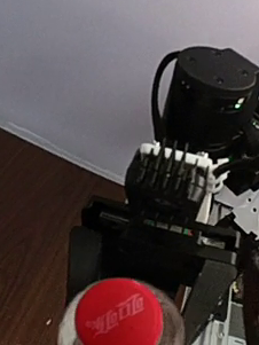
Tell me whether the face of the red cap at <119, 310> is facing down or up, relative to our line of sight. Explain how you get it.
Normal (right, down, forward): (-0.15, -0.65, -0.74)
Result: Up.

